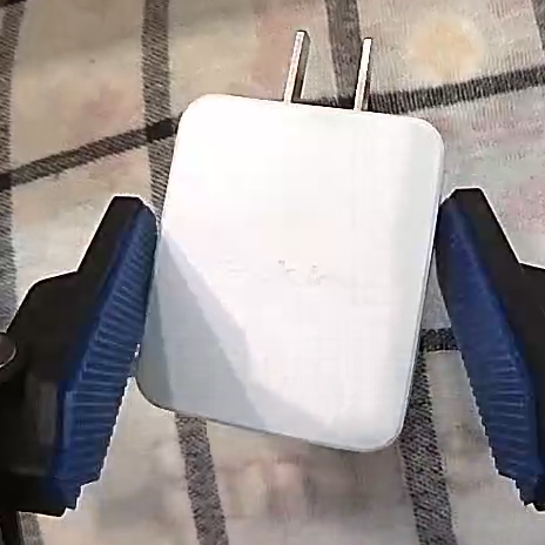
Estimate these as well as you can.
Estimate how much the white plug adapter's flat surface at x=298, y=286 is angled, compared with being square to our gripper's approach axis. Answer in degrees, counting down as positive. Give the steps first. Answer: Normal (right, down, forward): [-0.20, 0.03, -0.98]
Fingers: [0.02, -0.57, 0.82]
Result: -33
